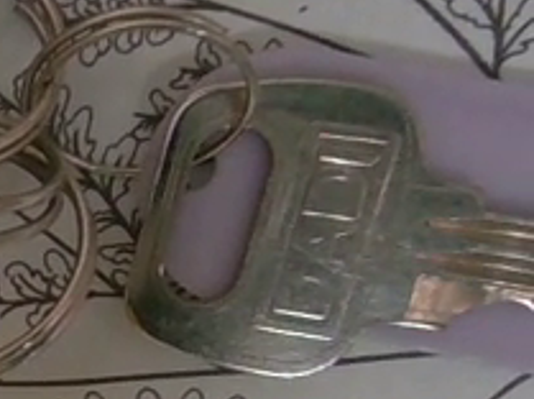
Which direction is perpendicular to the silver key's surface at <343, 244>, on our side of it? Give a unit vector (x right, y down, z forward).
(0.25, 0.12, -0.96)
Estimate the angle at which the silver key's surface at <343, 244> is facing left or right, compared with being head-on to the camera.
right by 18 degrees
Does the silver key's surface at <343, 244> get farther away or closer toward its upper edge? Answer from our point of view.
closer
